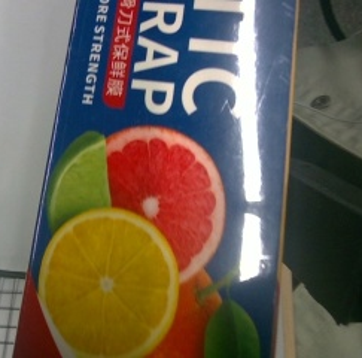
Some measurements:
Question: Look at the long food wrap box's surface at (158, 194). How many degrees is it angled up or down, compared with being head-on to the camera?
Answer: 7° up.

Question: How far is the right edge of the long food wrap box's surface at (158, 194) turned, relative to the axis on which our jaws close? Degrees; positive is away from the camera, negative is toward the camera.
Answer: -9

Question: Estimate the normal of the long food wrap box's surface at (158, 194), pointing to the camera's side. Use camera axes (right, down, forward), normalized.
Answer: [0.10, -0.17, -0.98]

